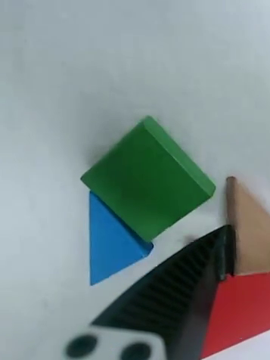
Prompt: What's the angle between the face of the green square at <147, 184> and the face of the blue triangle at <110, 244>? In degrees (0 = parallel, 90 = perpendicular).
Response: 1°

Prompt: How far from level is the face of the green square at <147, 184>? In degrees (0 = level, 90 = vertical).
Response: 2°

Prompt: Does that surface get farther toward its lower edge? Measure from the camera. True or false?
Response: true

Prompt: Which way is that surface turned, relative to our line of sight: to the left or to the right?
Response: left

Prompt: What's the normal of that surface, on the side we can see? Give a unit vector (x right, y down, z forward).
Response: [-0.39, 0.42, -0.82]

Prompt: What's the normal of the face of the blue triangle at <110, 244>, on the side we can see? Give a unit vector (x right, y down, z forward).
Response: [-0.40, 0.41, -0.82]

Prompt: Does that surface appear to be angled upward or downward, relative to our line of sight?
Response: down

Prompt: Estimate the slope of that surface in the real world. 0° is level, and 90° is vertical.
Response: 3°

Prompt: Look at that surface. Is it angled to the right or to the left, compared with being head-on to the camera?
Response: left

